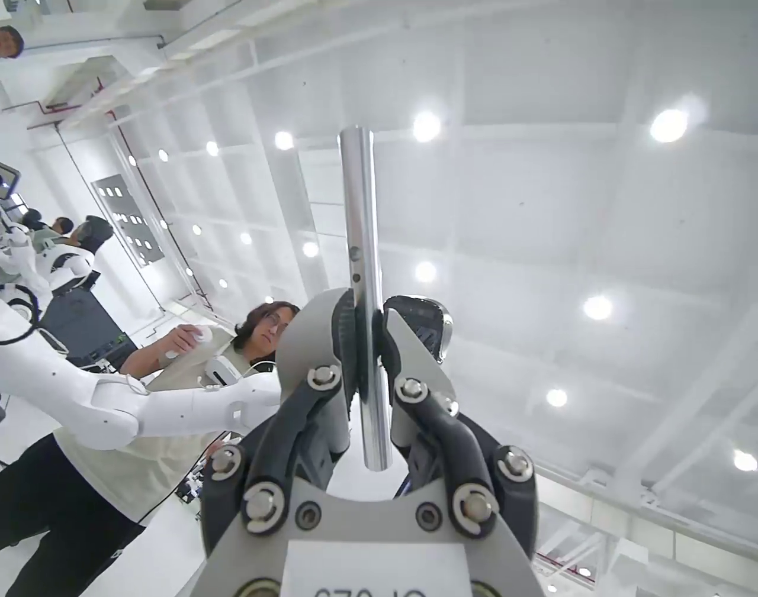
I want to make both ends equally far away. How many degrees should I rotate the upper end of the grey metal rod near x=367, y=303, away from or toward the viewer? Turn it 8 degrees away from the viewer.
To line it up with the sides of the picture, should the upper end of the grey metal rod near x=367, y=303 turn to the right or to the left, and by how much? Turn it 4 degrees to the right.
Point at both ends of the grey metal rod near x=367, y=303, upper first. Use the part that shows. x=355, y=126 and x=378, y=470
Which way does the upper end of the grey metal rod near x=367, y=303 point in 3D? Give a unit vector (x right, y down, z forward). x=-0.06, y=-0.99, z=-0.08
